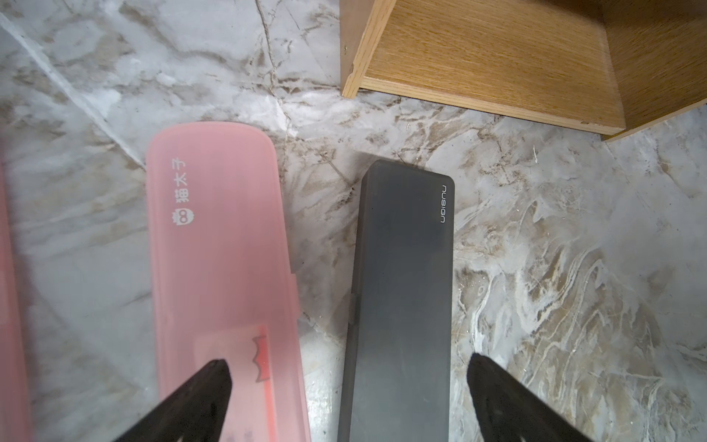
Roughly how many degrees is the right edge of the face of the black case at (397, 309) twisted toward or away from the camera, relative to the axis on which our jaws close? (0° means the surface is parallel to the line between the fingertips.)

15 degrees away

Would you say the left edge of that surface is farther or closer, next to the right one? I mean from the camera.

closer

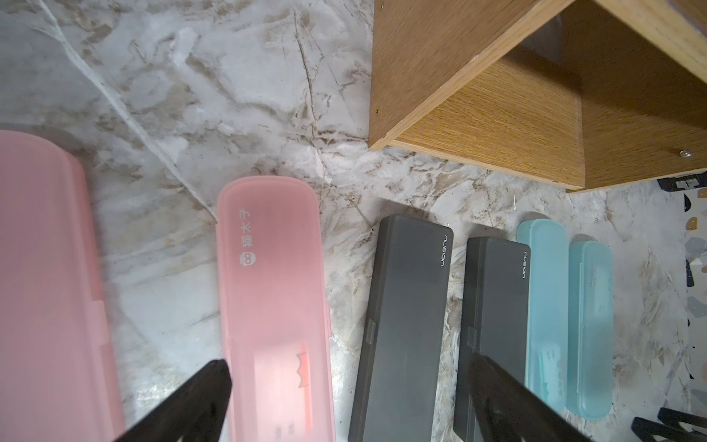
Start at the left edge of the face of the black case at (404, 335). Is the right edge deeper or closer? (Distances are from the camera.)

deeper

